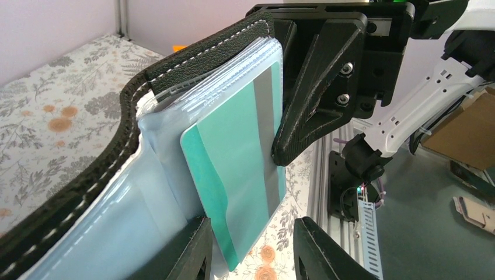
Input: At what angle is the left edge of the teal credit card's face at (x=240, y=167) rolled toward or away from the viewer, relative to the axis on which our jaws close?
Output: toward the viewer by 54°
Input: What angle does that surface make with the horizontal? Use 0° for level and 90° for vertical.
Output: 65°
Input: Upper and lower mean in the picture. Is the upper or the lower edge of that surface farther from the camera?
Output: the lower edge
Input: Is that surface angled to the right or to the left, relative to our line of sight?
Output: to the right
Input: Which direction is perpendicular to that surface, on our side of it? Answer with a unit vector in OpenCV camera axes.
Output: [0.80, 0.27, -0.54]
